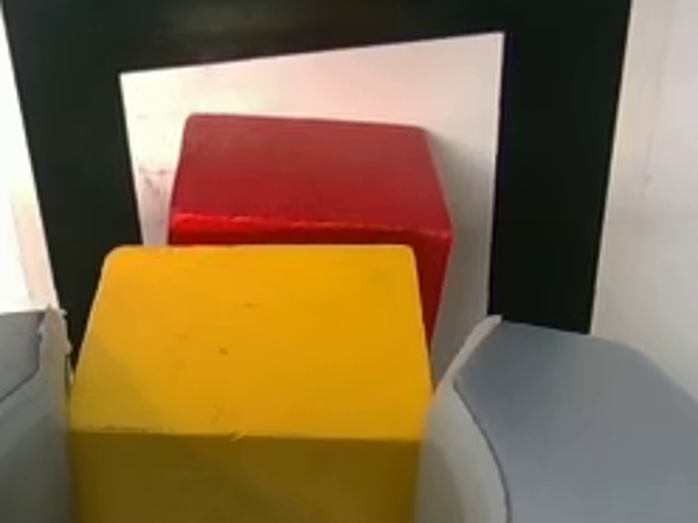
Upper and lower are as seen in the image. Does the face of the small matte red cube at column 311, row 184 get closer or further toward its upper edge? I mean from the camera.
Further
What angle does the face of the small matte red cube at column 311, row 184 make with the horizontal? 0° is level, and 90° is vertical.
89 degrees
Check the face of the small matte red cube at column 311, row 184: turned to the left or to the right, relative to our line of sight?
Right
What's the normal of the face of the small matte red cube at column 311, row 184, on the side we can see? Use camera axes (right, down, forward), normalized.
[0.12, -0.89, -0.44]
